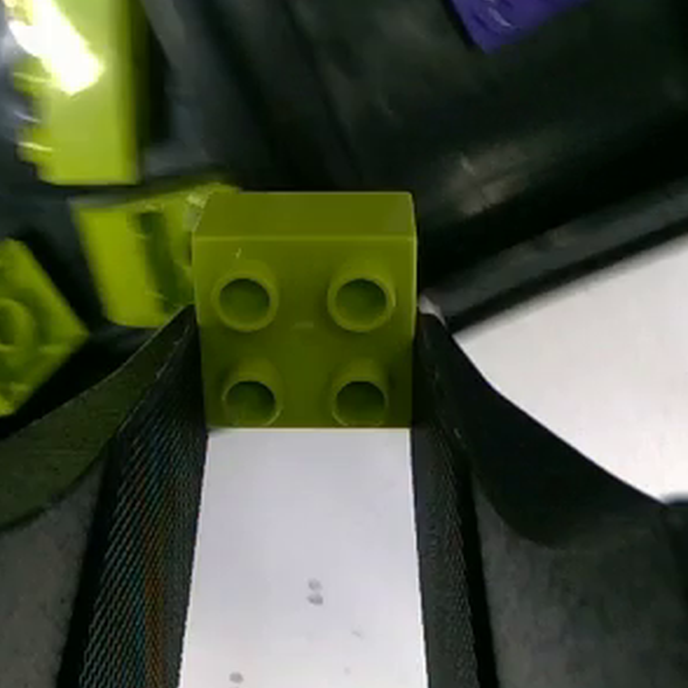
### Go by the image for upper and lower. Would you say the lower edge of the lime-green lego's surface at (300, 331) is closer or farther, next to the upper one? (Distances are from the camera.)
farther

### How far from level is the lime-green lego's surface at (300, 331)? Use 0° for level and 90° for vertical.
6°

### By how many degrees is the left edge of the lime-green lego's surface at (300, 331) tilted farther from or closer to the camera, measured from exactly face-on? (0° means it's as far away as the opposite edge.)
farther from the camera by 4°

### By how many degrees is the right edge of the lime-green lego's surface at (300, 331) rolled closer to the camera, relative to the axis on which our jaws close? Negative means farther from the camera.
1

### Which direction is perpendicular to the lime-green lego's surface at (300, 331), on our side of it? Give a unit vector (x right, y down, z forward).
(-0.02, 0.42, -0.91)

